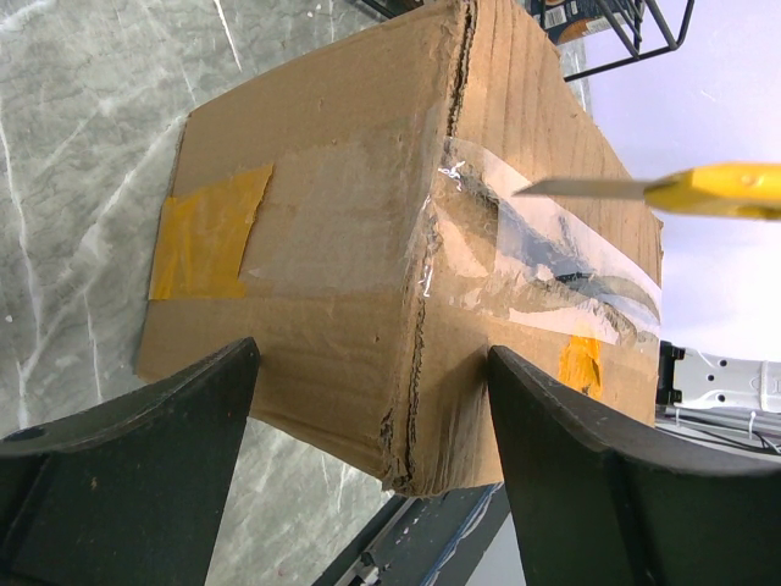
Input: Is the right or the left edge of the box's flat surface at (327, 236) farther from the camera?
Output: the left edge
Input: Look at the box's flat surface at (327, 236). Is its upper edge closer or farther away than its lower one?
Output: farther away
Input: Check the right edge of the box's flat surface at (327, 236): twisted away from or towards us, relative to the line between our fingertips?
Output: towards us
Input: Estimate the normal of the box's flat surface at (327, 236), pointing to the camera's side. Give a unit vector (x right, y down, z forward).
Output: (-0.66, -0.18, -0.73)
